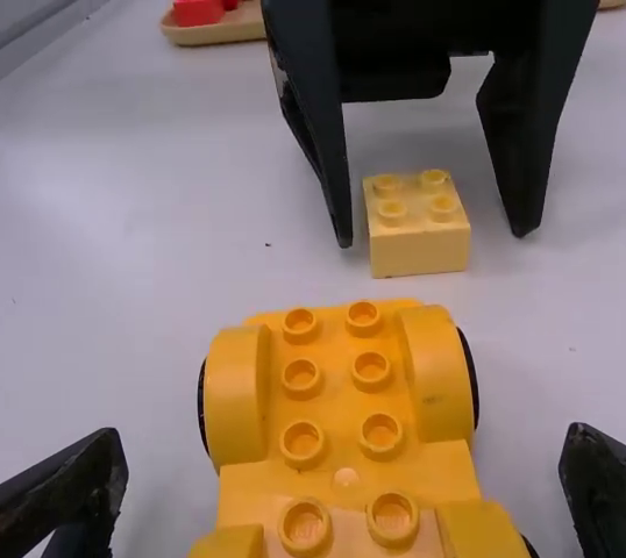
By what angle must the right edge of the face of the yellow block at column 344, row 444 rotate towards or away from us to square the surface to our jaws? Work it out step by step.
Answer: Normal (right, down, forward): x=-0.12, y=-0.71, z=-0.69
Line between the fingertips: x=1.00, y=-0.01, z=-0.07
Result: turn it away from us by 3°
